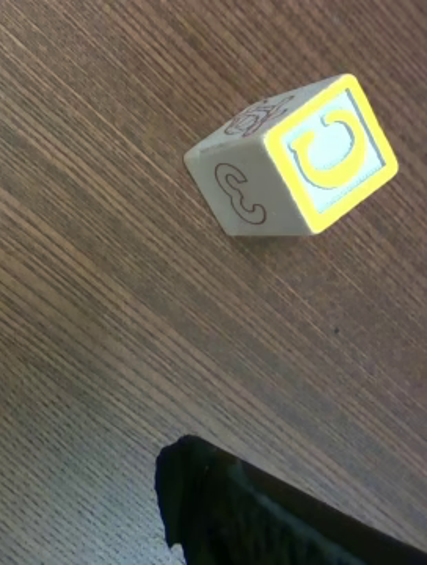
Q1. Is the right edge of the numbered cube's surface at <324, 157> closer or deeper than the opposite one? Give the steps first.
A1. Normal (right, down, forward): [0.56, 0.04, -0.82]
Result: deeper

